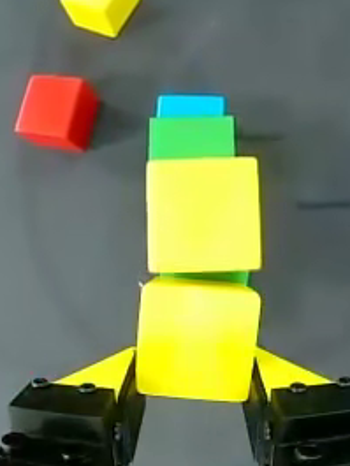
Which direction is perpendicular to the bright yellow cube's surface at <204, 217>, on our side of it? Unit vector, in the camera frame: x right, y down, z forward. (-0.11, 0.00, -0.99)
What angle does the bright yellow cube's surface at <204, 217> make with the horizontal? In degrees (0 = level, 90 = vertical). 1 deg
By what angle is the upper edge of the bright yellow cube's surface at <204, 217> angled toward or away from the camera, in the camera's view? Away from the camera by 2 deg
